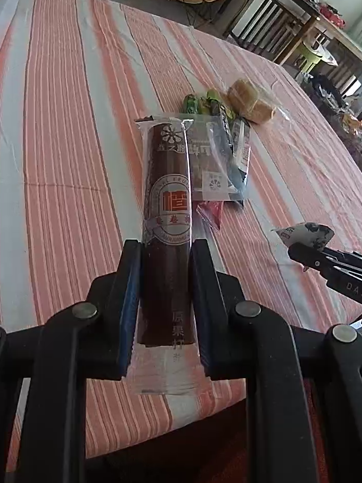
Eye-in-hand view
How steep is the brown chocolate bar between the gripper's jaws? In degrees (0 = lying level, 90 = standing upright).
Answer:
11°
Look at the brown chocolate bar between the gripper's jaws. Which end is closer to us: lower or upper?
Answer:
lower
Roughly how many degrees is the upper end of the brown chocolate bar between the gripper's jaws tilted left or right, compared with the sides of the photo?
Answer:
right by 2°
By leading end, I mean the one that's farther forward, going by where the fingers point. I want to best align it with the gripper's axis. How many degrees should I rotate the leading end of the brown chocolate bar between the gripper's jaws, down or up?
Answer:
turn it down by 42°
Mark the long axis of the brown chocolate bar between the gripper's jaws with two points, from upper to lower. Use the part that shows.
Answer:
(x=171, y=121) and (x=163, y=346)
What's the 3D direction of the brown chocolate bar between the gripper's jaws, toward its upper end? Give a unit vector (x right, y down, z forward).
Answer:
(0.01, -0.94, 0.33)
